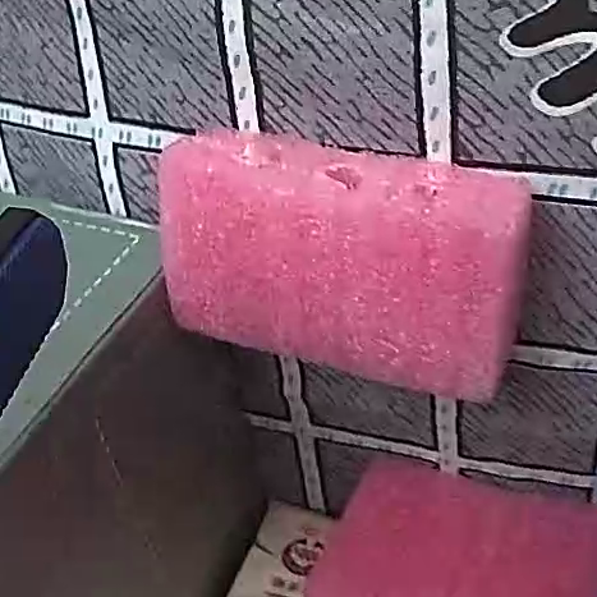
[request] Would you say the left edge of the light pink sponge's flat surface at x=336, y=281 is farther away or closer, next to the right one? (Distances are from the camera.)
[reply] farther away
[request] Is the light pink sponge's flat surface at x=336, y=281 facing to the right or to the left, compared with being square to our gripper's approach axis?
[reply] to the left
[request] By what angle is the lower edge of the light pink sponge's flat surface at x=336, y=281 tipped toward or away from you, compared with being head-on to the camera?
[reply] away from me by 31 deg
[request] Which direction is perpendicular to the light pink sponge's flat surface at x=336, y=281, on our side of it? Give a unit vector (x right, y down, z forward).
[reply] x=-0.41, y=0.49, z=-0.77
